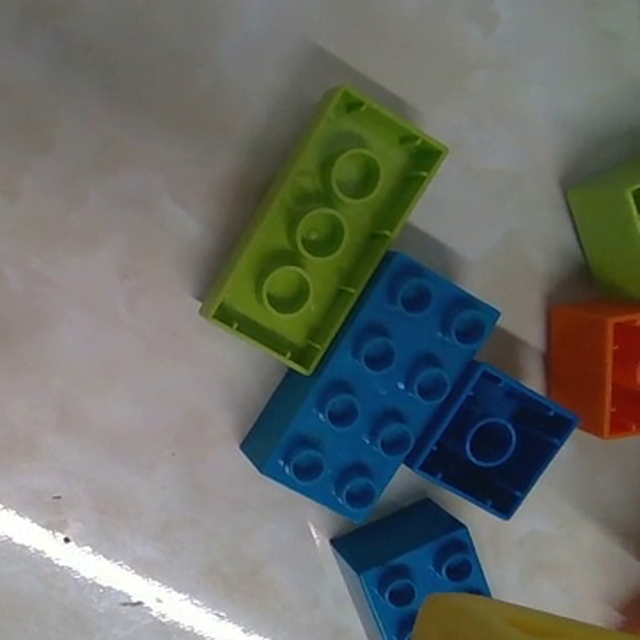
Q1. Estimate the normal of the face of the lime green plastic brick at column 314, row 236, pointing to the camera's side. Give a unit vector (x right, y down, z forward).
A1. (0.35, 0.15, -0.92)

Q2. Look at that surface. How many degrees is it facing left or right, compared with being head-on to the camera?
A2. 20° right

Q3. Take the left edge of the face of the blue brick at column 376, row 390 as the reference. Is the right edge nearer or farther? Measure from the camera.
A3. Farther

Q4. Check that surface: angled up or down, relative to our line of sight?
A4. Down

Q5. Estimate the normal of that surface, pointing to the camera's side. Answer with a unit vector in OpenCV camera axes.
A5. (0.35, 0.13, -0.93)

